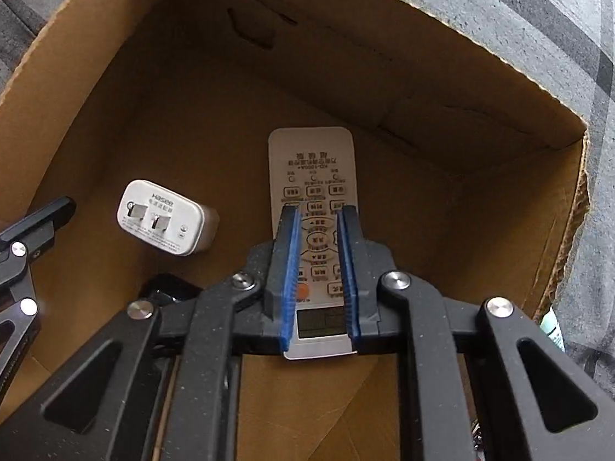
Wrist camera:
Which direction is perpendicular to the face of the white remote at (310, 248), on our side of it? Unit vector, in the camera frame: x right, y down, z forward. (0.08, 0.12, -0.99)
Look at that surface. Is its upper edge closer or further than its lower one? Closer
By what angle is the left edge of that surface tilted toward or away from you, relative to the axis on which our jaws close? Toward by 7°
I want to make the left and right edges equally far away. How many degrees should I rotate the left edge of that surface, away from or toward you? Turn it away from me by 5°
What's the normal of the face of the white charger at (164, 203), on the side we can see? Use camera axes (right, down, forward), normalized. (0.08, 0.01, -1.00)
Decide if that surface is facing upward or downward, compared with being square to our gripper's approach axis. Up
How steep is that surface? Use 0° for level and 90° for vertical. 1°
